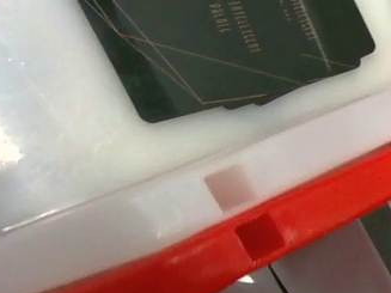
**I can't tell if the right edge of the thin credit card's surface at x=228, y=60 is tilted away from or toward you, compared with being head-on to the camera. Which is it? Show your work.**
Normal (right, down, forward): (0.23, -0.16, -0.96)
Result: Away

